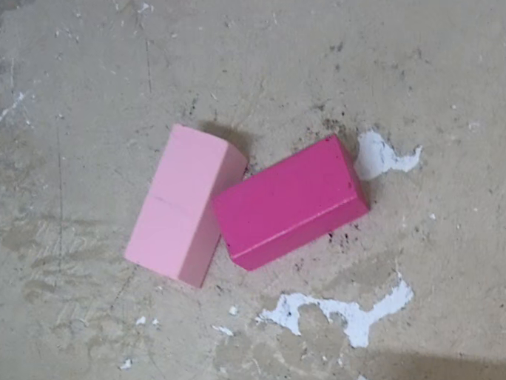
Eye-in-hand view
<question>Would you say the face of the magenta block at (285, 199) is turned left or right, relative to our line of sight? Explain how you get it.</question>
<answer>Normal (right, down, forward): [-0.50, -0.36, -0.79]
Result: Left.</answer>
